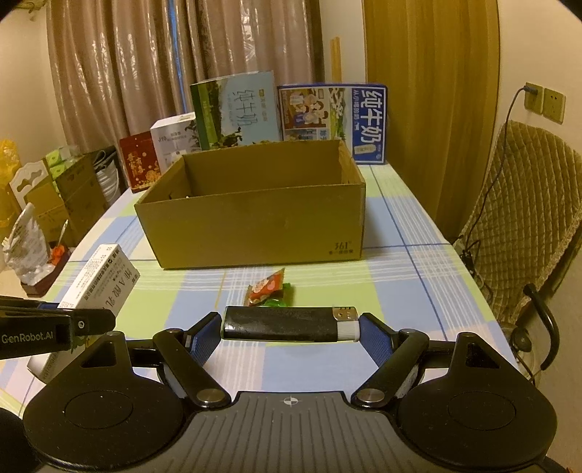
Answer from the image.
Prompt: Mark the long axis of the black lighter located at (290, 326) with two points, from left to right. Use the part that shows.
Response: (221, 325) and (359, 323)

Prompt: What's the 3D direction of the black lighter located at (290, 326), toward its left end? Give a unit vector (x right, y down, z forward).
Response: x=-1.00, y=0.01, z=-0.01

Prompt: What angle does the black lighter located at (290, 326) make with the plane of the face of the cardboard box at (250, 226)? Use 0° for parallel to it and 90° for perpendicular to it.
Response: 1 degree

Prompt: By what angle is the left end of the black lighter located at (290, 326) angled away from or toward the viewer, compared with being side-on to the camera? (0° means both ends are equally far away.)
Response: 0 degrees

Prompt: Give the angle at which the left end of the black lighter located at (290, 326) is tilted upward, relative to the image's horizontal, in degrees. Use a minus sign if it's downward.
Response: 0

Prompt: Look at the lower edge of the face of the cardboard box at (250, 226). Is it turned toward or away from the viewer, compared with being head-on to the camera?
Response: Away

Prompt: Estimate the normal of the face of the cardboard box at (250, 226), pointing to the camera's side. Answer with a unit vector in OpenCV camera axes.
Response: x=-0.01, y=0.61, z=-0.80

